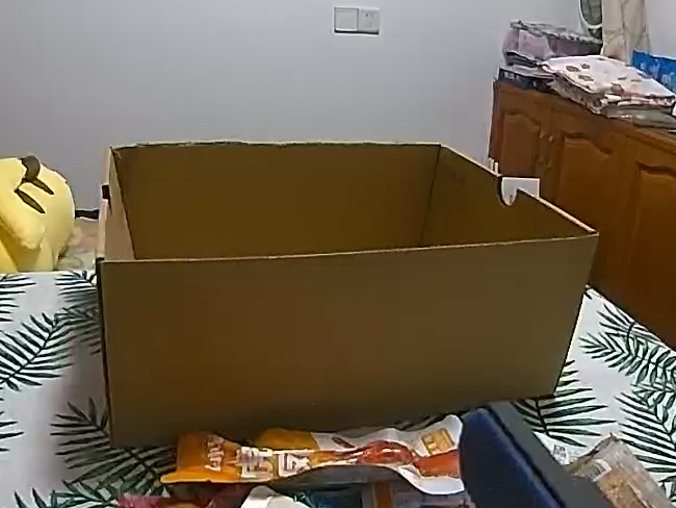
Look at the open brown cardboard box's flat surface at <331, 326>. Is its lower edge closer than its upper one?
No
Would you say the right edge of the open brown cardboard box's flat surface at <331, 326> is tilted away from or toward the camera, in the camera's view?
Away from the camera
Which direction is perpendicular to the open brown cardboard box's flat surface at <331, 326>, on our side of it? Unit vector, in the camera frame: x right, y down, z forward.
x=0.31, y=0.44, z=-0.84
